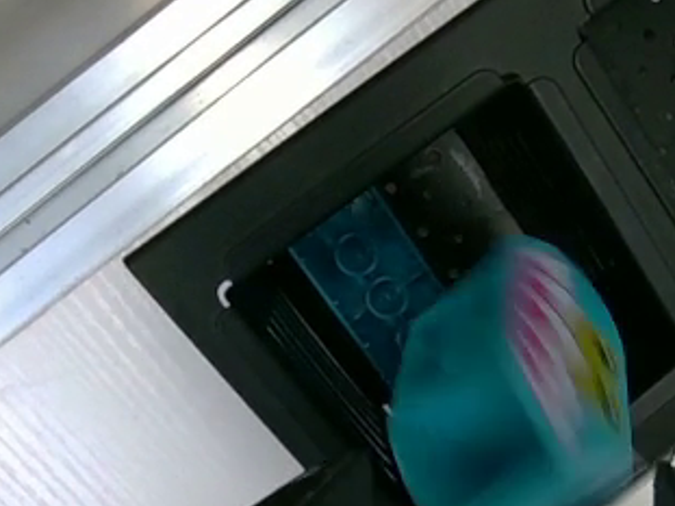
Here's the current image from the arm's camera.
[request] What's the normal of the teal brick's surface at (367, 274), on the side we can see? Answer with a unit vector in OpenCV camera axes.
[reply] [-0.06, 0.10, -0.99]
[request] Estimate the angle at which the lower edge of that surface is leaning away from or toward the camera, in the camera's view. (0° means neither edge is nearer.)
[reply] 7 deg away
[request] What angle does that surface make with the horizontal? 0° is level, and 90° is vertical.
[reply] 5 deg
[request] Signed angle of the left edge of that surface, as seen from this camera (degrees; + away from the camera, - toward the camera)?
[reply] 2
